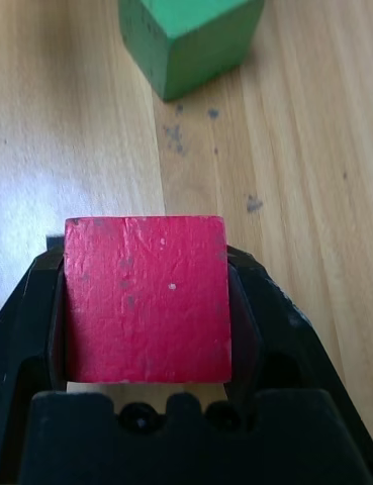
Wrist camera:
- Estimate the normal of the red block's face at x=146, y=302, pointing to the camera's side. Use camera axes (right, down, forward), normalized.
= x=0.18, y=-0.20, z=-0.96
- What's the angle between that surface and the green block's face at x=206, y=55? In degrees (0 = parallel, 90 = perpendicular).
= 85 degrees
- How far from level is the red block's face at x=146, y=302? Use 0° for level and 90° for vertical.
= 4 degrees
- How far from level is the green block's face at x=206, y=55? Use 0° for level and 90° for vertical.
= 89 degrees
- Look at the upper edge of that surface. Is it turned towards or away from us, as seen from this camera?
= towards
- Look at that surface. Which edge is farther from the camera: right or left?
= right
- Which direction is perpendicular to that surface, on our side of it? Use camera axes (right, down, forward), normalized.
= x=0.51, y=0.84, z=-0.18
